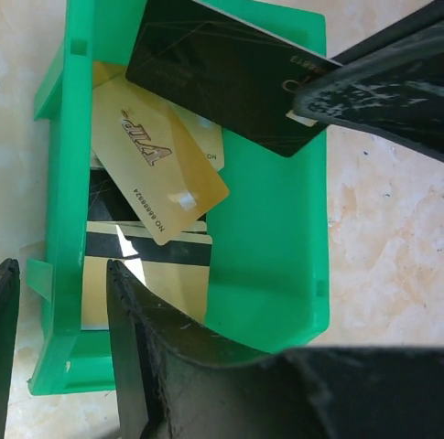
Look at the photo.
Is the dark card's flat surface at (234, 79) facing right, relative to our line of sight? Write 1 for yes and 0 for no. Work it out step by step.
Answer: Normal (right, down, forward): (-0.34, 0.83, -0.44)
Result: 0
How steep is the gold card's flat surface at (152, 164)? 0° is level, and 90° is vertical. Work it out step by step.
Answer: Normal (right, down, forward): (0.53, -0.15, -0.84)
Up: (0.58, -0.06, -0.81)
Result: 6 degrees.
